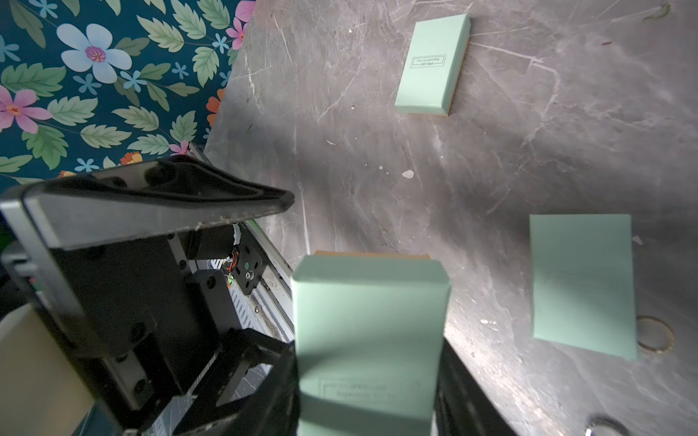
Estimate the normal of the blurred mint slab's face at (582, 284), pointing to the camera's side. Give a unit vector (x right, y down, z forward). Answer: (-0.60, -0.09, -0.80)
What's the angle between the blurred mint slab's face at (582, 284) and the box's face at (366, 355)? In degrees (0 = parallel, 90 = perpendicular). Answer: 38 deg
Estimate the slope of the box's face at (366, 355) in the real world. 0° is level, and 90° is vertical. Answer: 38 deg
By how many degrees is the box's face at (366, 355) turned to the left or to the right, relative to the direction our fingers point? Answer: To the left by 1 deg
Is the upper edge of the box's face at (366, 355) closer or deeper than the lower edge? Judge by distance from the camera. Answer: Closer
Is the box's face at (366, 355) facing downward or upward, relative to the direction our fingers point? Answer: Upward
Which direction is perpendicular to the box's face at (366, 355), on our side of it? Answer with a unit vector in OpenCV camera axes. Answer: (-0.06, 0.24, -0.97)
